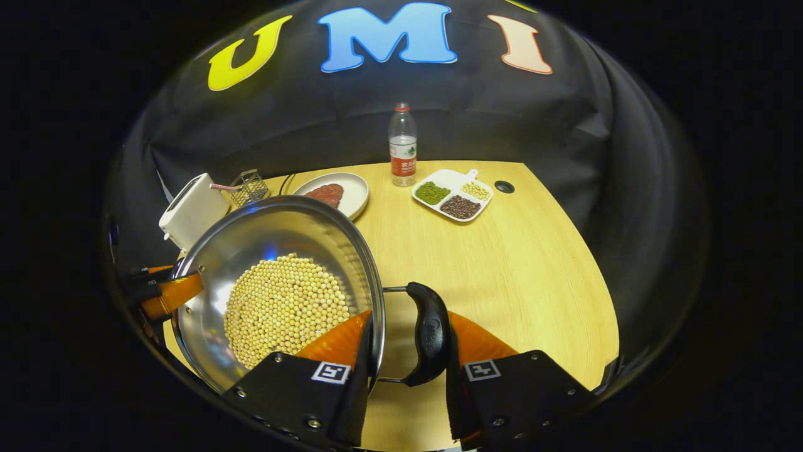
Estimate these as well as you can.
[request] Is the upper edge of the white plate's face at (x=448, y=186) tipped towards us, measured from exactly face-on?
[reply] No
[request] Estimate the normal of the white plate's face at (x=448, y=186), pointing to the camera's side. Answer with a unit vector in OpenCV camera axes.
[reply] (-0.11, -0.63, -0.77)
